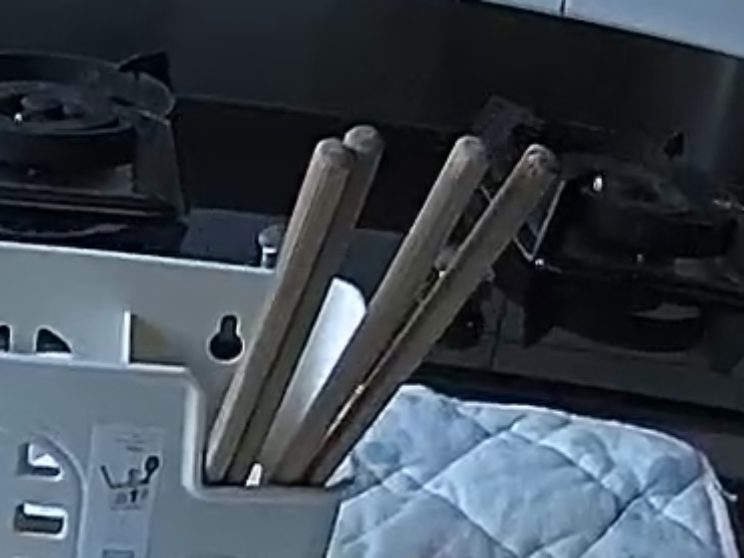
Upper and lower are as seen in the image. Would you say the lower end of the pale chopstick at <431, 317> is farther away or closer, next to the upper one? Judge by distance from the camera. farther away
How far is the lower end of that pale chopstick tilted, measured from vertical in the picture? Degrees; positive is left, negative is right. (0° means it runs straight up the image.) 36
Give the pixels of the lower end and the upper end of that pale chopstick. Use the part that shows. <307, 480> and <549, 151>
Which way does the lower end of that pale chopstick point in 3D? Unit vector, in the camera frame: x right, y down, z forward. x=-0.38, y=0.57, z=0.73
